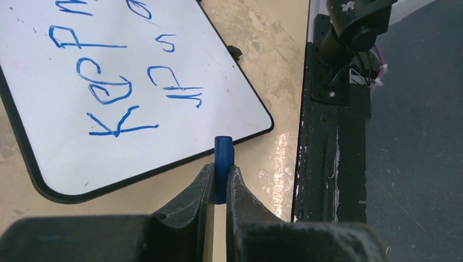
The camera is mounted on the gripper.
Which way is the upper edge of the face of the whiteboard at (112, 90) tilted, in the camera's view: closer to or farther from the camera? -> Farther.
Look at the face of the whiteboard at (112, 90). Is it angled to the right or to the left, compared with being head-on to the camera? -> Right.
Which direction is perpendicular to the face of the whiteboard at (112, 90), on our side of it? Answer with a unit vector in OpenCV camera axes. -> [0.57, -0.50, -0.65]
